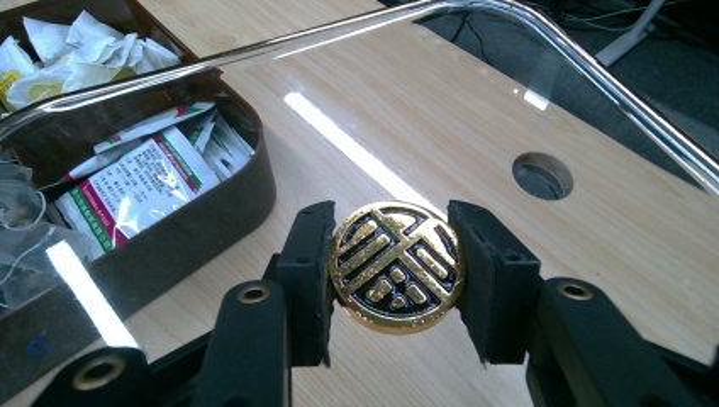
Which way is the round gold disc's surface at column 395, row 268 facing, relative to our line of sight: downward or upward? Up.
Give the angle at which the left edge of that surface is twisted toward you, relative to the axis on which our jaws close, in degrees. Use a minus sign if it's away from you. -3
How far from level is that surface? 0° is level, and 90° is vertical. 8 deg.
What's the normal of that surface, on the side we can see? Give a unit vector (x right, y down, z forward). (-0.04, -0.44, -0.90)
